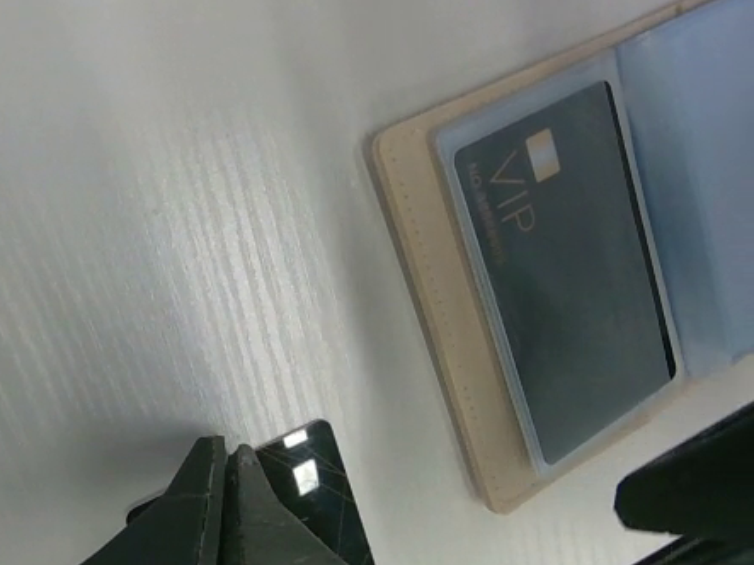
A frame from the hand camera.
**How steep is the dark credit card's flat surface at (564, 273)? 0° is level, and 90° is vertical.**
1°

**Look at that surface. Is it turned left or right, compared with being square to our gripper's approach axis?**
Right

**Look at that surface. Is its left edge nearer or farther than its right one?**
Nearer

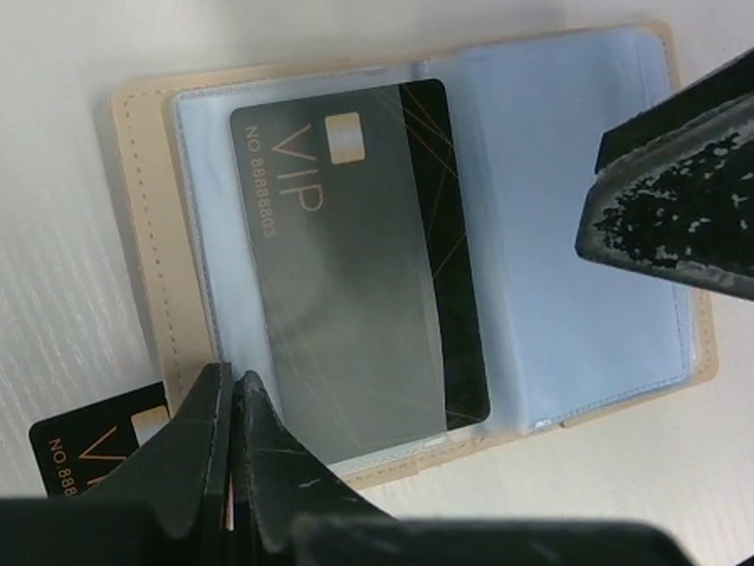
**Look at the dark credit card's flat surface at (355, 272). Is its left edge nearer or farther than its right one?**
Nearer

